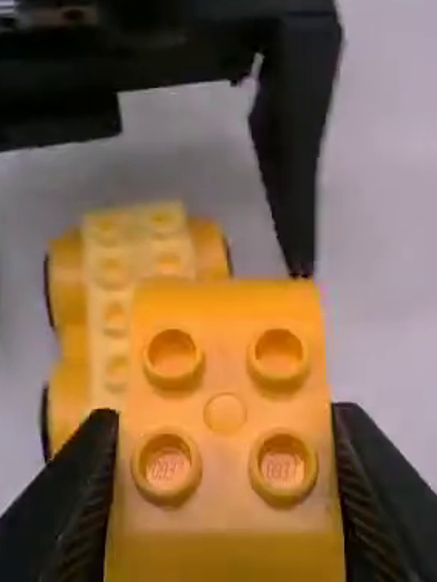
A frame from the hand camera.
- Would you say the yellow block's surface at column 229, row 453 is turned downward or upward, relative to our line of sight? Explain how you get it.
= Normal (right, down, forward): (0.02, -0.40, -0.92)
Result: upward
